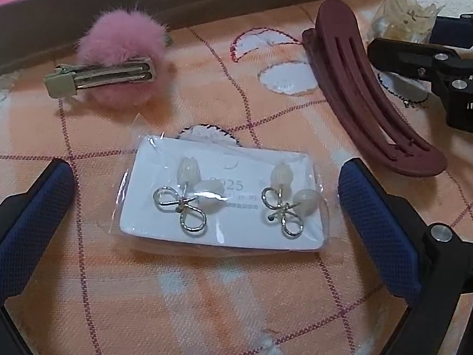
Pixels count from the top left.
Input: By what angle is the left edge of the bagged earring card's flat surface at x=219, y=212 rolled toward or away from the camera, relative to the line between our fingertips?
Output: toward the camera by 6°
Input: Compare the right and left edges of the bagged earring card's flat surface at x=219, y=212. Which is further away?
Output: the right edge
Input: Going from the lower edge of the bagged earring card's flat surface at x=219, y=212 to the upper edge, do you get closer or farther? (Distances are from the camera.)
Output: farther
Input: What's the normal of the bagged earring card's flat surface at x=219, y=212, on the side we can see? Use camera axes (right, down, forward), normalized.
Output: x=0.19, y=-0.42, z=-0.89
